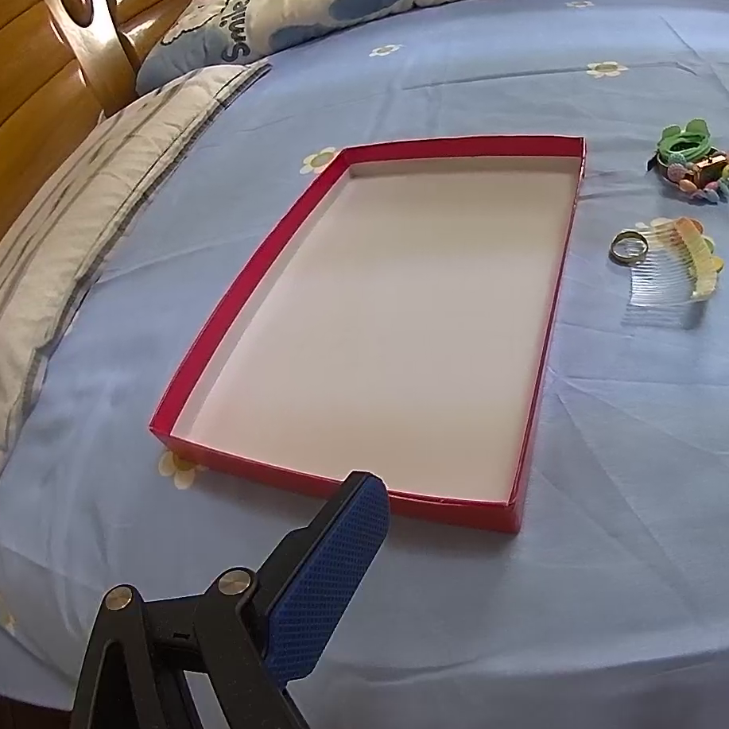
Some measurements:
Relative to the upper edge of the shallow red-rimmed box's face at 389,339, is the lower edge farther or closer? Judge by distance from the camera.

closer

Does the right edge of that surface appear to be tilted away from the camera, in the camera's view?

no

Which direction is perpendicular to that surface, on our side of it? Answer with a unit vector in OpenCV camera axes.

x=-0.35, y=-0.61, z=-0.71

